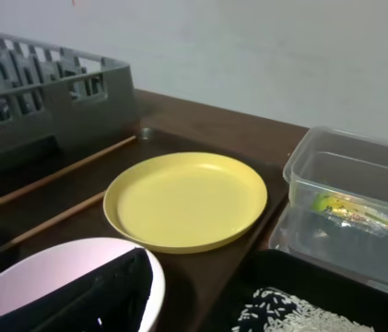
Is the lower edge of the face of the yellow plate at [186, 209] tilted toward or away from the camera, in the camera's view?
Toward the camera

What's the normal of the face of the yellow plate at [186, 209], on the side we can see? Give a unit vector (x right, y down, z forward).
[-0.05, -0.85, -0.53]

